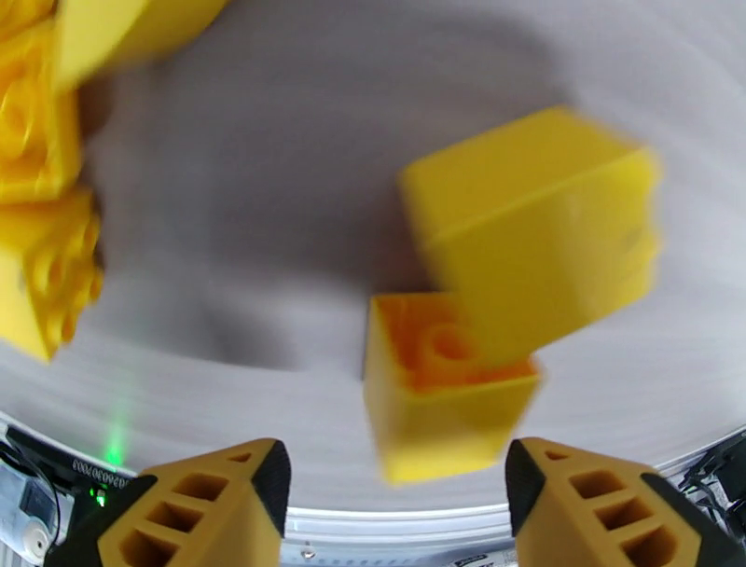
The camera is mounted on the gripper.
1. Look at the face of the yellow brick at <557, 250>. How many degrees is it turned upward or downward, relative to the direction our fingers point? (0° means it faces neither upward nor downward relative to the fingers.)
down by 5°
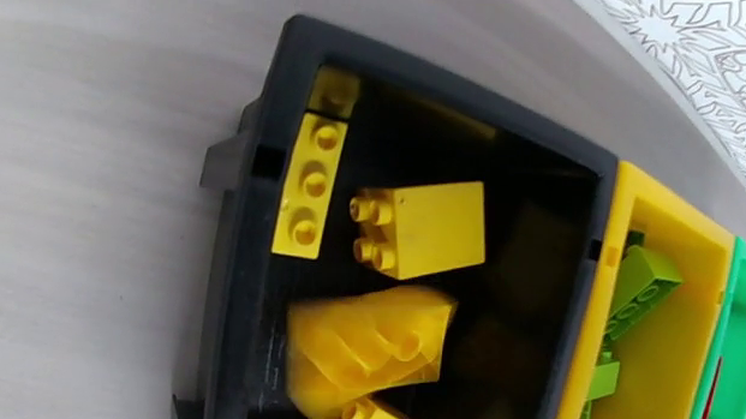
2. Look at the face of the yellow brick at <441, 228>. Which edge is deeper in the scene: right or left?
right
